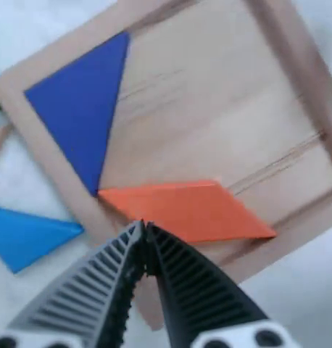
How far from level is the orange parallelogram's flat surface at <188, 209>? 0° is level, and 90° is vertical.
4 degrees
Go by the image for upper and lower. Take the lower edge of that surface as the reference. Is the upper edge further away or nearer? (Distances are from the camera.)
nearer
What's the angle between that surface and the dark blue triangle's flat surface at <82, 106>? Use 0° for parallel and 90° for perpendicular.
3 degrees
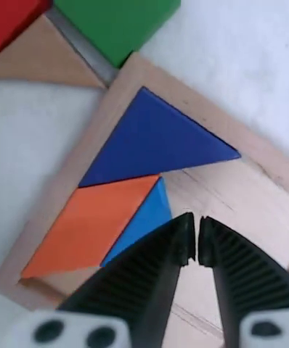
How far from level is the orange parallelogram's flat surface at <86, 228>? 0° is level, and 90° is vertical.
1 degree
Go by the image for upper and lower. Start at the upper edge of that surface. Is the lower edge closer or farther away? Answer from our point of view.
farther away
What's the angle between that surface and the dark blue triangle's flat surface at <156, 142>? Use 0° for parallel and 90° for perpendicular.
1 degree
